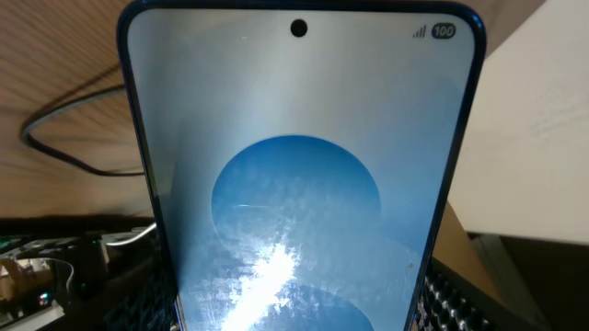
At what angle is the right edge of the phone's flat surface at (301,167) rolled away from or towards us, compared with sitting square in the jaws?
0 deg

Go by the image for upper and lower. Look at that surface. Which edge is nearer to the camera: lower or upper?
Upper

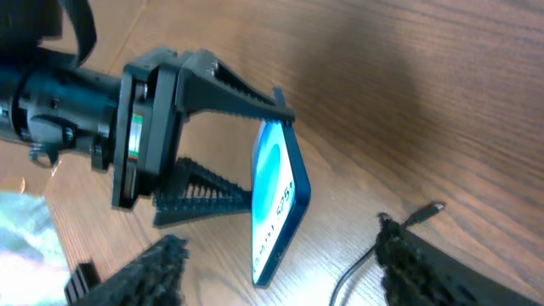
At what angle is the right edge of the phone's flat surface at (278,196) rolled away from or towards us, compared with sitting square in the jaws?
71 deg towards

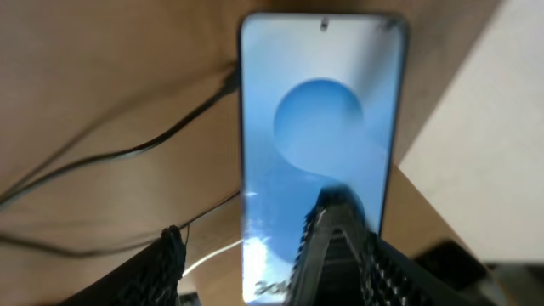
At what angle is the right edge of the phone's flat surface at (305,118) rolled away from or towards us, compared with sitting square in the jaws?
1 deg away

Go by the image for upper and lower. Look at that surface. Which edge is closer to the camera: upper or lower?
Upper

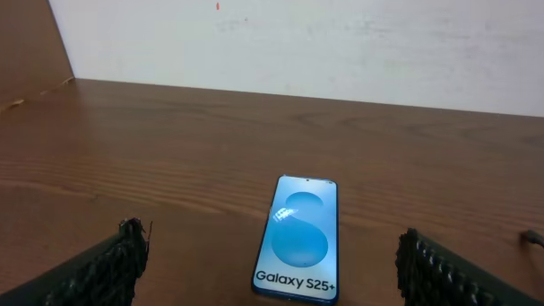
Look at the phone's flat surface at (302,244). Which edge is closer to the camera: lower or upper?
Lower

